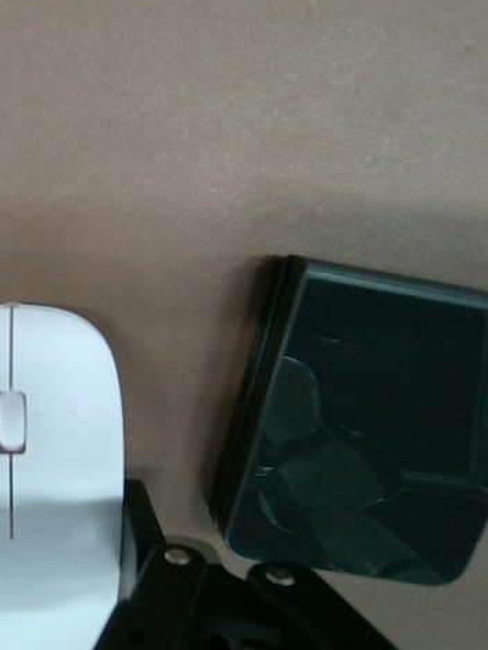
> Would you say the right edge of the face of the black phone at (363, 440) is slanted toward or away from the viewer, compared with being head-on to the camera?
Away.
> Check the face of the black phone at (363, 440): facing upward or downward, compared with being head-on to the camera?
Down.
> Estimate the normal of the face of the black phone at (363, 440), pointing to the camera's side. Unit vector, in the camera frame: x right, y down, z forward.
x=0.35, y=0.24, z=-0.90
